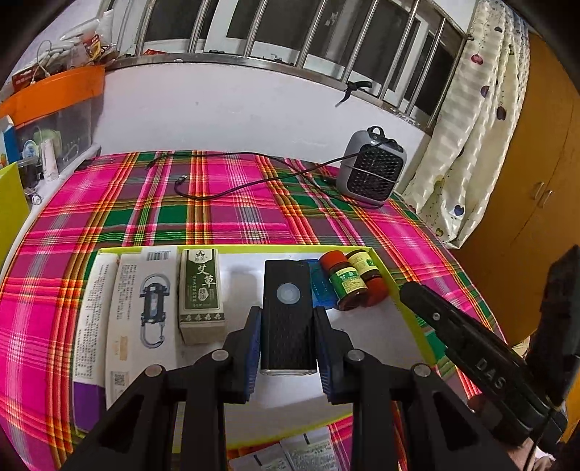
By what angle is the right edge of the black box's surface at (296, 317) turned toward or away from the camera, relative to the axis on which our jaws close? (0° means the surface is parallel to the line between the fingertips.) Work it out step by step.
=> Normal (right, down, forward): (0.06, -0.66, -0.75)
Line between the fingertips: (1.00, 0.01, 0.02)
Result: 2 deg away
